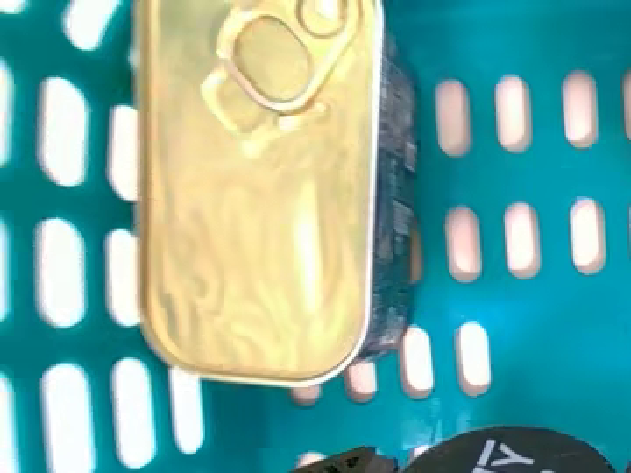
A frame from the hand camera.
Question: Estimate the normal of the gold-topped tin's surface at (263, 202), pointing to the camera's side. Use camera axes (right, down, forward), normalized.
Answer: [-0.32, -0.09, -0.94]

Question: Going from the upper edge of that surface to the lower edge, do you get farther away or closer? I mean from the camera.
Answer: Closer.

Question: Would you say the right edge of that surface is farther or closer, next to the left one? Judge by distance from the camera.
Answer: Closer.

